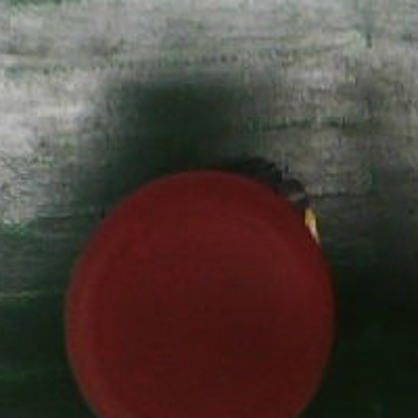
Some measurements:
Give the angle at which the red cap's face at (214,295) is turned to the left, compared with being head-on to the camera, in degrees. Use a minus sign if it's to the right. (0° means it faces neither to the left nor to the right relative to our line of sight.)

1

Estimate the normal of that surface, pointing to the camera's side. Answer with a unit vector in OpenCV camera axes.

[-0.03, -0.04, -1.00]

